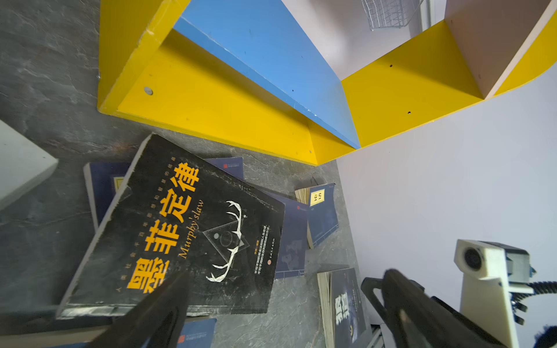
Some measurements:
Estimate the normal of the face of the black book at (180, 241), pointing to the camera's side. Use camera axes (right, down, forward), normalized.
x=0.75, y=-0.19, z=-0.63
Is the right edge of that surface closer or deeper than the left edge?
deeper
